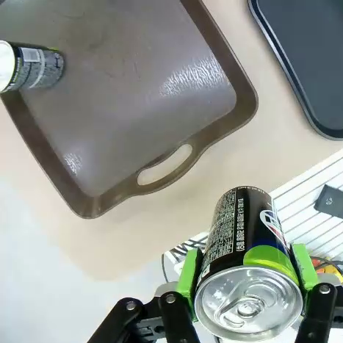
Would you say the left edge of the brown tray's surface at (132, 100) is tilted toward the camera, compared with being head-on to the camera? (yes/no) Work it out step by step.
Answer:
Normal (right, down, forward): x=-0.08, y=0.31, z=-0.95
Result: No
